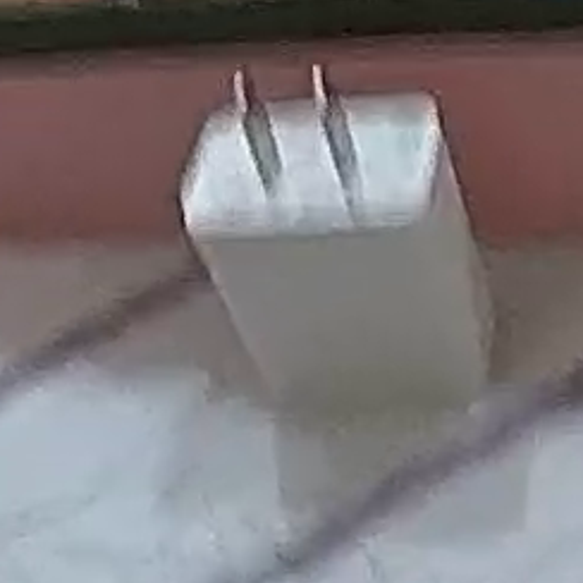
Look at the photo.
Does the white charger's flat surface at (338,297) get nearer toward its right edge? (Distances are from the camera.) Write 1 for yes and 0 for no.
1
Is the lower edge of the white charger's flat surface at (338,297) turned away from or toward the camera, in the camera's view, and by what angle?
away by 48 degrees
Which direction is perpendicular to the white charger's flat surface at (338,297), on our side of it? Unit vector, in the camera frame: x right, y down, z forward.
(-0.27, 0.72, -0.64)
